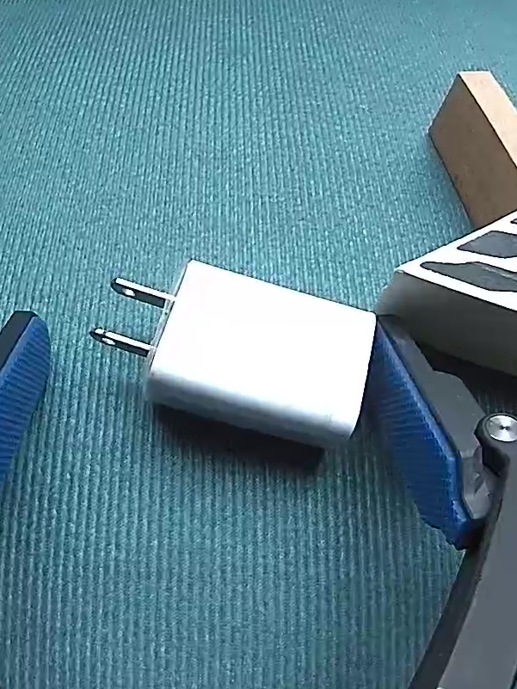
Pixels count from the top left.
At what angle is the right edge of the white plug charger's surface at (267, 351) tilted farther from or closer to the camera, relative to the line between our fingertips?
Farther from the camera by 3 degrees.

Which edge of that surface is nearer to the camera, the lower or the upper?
The lower edge.

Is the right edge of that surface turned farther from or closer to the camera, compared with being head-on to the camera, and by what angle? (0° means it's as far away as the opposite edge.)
Farther from the camera by 11 degrees.

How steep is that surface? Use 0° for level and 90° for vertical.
4 degrees.

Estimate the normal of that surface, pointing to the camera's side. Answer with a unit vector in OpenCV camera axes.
x=0.16, y=-0.32, z=-0.94

